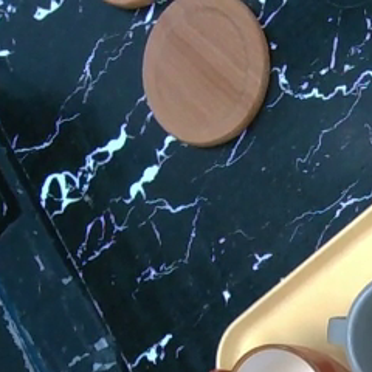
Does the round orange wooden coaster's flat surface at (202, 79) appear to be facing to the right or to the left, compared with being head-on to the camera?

to the left

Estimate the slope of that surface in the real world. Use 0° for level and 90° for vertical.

0°

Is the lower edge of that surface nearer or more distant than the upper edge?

nearer

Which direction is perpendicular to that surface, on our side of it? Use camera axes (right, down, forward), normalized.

(-0.68, -0.15, -0.72)

